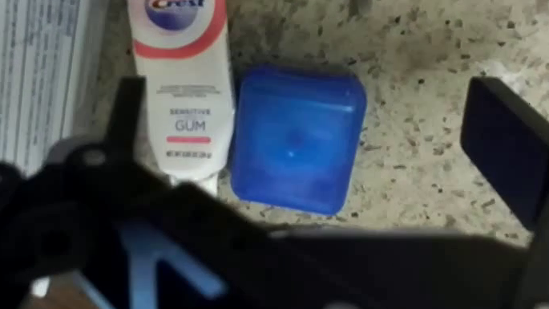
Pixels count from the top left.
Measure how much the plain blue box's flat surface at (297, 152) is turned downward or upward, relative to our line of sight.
34 degrees down
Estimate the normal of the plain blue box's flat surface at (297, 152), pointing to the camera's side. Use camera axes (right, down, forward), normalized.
[-0.07, 0.56, -0.83]
